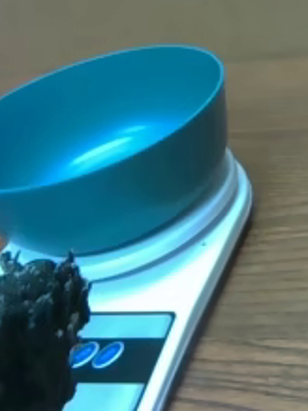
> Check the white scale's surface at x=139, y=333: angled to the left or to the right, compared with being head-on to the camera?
left
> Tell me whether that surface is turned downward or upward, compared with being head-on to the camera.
up
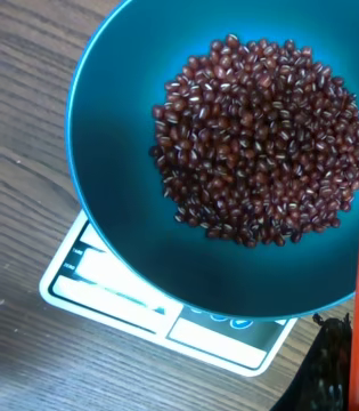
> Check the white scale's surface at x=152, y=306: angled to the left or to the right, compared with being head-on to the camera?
left
